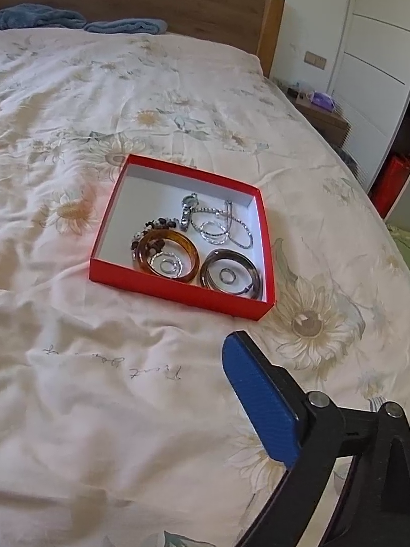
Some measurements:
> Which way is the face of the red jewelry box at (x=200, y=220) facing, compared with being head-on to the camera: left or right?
right
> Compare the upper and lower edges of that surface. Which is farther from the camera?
the upper edge
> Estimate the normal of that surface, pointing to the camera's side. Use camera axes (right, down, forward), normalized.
(0.32, -0.58, -0.75)
